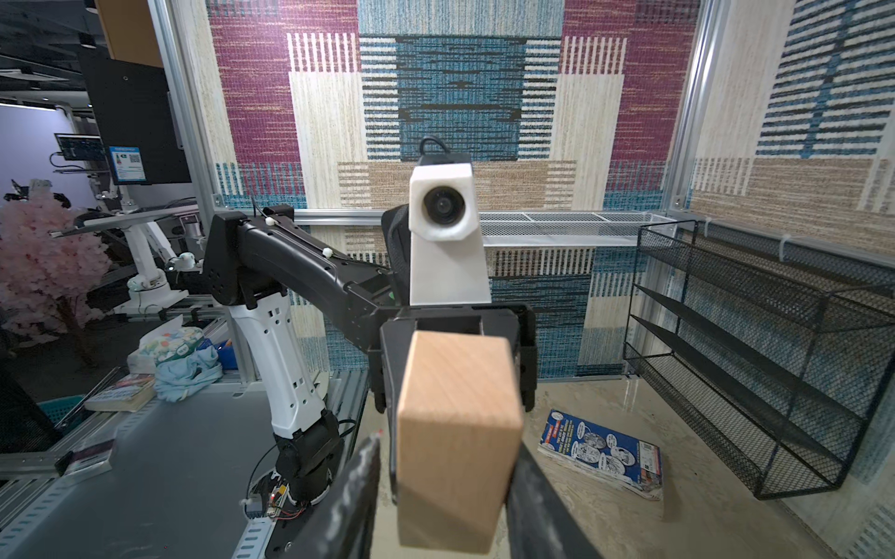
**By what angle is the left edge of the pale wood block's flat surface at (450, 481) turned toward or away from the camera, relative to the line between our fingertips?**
Away by 4°

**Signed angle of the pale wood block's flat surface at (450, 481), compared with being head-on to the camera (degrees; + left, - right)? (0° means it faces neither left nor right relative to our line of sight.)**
4

